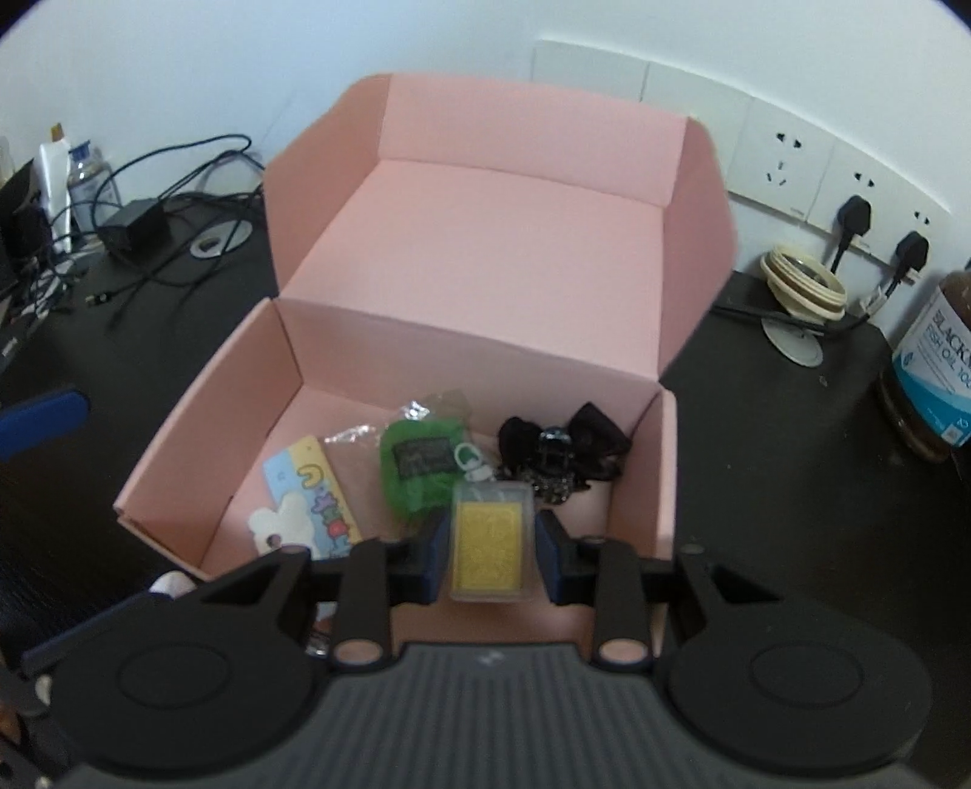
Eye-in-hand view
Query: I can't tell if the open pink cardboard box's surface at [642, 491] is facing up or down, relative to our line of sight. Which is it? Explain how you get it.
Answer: Normal (right, down, forward): (-0.96, -0.27, 0.07)
Result: up
